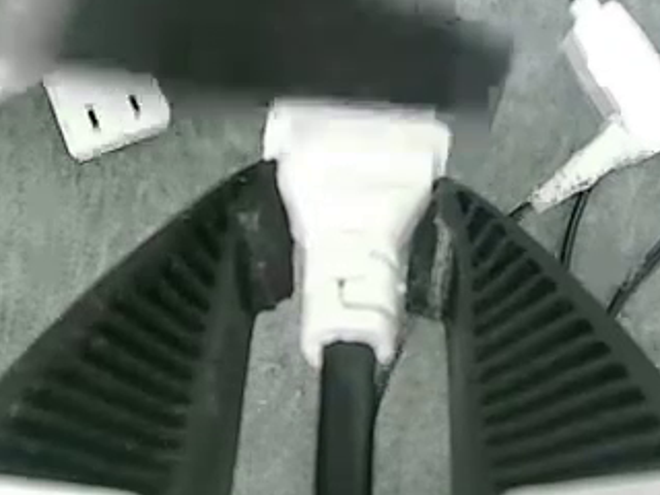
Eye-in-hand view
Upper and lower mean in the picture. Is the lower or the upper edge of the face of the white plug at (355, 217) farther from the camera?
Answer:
the upper edge
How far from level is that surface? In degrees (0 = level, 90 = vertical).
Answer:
38 deg
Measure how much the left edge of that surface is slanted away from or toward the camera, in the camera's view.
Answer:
6 deg toward the camera
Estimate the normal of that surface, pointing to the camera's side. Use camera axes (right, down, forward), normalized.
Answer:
x=0.07, y=-0.49, z=-0.87
